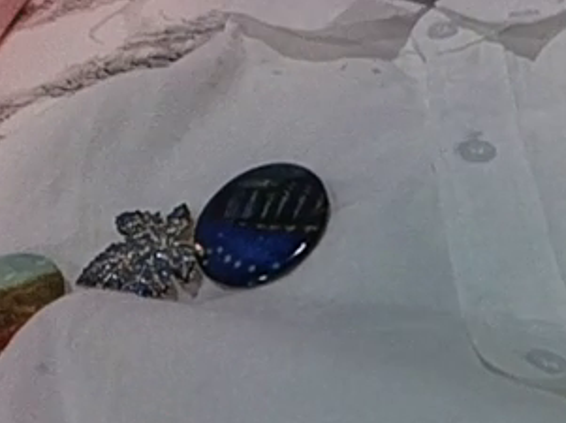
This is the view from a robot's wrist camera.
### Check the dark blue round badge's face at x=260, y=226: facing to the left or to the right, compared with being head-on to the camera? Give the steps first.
Normal (right, down, forward): (-0.31, -0.61, -0.73)
Result: Left.

